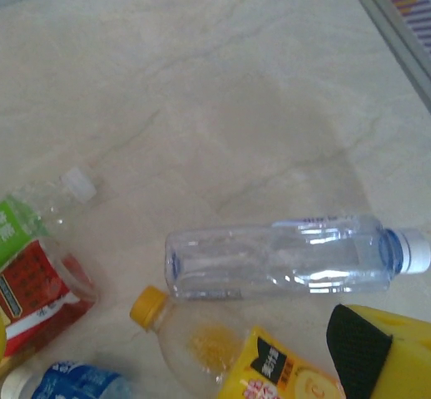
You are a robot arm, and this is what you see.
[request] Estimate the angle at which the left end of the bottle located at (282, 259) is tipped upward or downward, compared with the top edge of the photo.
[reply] 5° downward
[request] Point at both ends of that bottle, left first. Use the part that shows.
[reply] (165, 269) and (430, 247)
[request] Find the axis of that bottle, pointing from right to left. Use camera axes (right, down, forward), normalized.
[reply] (-0.99, 0.12, 0.01)
